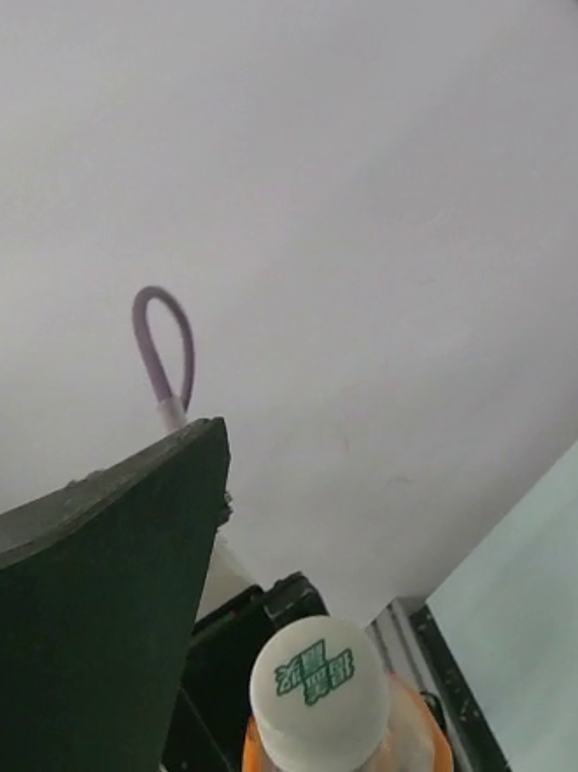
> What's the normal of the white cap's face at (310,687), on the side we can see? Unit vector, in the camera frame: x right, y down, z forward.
x=-0.37, y=-0.47, z=-0.80
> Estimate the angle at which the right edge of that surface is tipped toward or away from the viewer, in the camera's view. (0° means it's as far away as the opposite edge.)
20 degrees toward the viewer
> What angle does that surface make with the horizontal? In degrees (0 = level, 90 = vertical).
44 degrees
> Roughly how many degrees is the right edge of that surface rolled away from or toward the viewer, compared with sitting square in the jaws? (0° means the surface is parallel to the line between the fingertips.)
11 degrees toward the viewer
